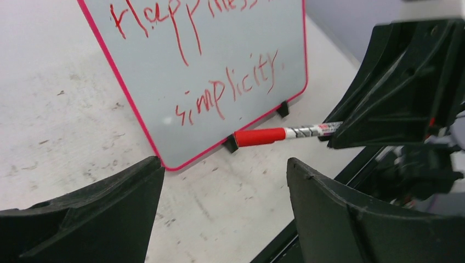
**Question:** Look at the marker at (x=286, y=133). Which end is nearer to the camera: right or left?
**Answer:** the left end

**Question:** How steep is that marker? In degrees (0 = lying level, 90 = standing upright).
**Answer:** 3°

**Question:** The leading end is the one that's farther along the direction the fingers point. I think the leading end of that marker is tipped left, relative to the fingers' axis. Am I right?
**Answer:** no

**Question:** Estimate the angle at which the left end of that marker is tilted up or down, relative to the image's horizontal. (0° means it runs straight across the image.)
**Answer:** down by 7°

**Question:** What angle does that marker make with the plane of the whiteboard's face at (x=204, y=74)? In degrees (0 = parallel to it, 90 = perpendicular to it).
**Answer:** 19°

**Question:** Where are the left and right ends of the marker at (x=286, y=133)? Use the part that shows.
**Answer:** (x=234, y=140) and (x=343, y=127)

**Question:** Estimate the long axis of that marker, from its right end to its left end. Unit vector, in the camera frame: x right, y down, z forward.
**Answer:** (-0.95, 0.10, -0.29)

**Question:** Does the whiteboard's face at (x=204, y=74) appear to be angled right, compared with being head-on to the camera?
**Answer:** yes

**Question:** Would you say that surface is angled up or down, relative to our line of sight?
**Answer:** down

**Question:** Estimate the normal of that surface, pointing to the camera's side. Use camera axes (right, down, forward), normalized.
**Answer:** (0.59, 0.34, -0.73)

